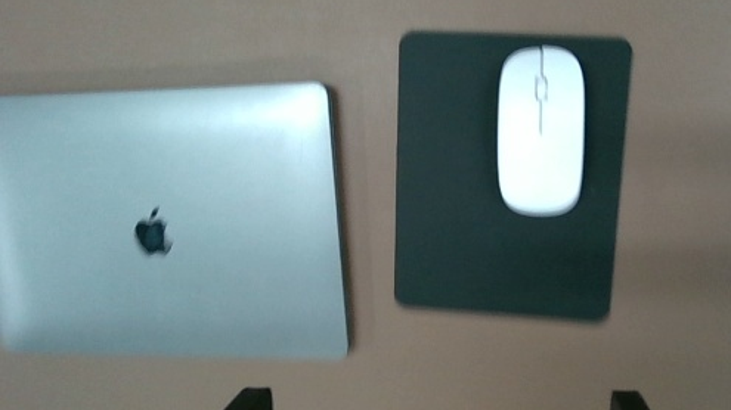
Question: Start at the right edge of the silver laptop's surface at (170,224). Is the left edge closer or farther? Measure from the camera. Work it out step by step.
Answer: Normal (right, down, forward): [-0.30, 0.17, -0.94]
Result: Farther

